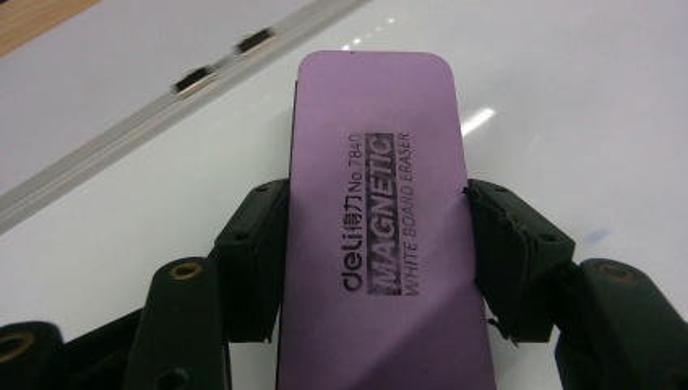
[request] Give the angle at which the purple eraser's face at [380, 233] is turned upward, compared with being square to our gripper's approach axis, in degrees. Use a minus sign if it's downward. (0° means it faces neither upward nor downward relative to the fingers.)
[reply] 39
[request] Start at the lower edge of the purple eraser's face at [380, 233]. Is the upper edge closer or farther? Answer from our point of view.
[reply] Farther
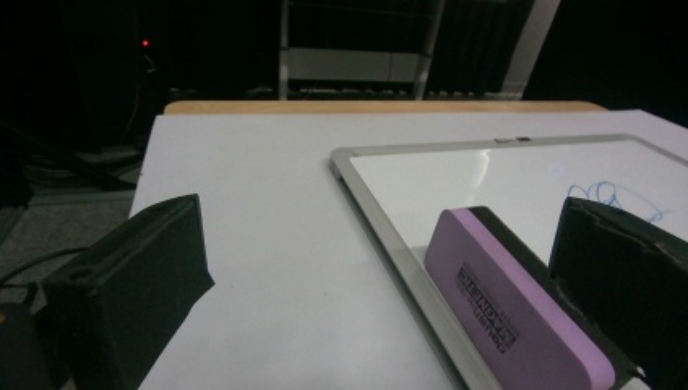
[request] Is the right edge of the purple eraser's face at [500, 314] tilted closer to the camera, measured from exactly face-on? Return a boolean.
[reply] True
